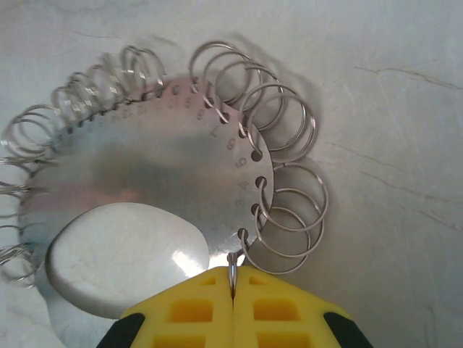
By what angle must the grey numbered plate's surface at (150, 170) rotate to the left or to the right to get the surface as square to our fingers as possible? turn it 29° to the right
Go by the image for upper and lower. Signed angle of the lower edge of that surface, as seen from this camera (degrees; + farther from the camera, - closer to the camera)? 0
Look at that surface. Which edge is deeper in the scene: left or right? the left edge
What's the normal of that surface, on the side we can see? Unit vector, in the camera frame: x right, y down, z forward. x=-0.45, y=0.01, z=-0.89
